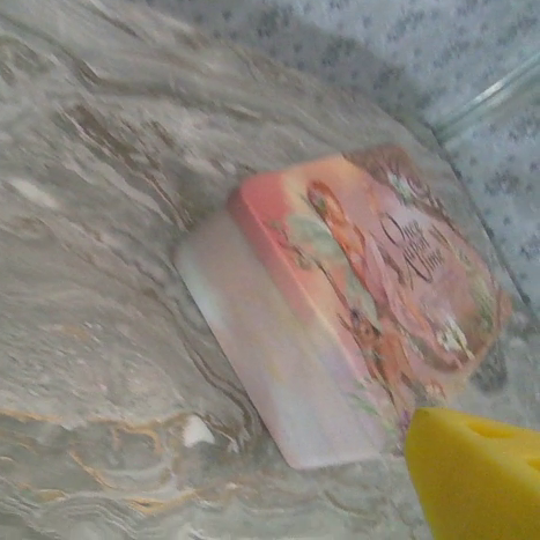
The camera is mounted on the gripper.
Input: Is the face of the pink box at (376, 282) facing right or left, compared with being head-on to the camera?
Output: right
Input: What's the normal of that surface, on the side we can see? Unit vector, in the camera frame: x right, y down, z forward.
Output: x=0.65, y=-0.43, z=-0.62
